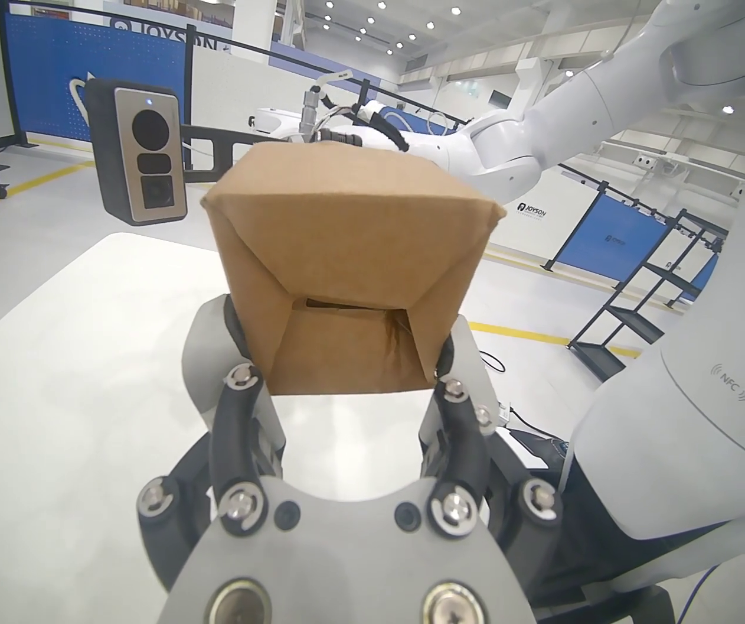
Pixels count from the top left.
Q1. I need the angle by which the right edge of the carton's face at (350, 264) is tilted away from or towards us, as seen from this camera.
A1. 3 deg away.

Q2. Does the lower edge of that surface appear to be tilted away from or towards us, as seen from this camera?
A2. Away.

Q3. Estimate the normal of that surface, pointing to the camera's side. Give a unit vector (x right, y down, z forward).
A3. [0.11, 0.64, -0.76]

